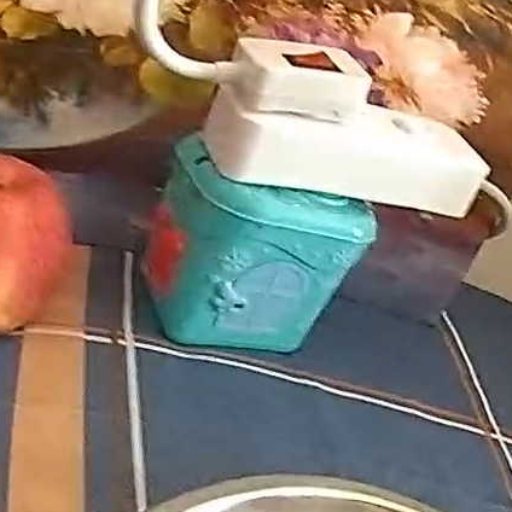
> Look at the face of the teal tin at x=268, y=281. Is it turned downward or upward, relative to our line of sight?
downward
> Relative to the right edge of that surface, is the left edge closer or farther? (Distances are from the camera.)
closer
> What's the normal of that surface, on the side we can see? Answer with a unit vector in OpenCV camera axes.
(0.27, 0.60, -0.75)
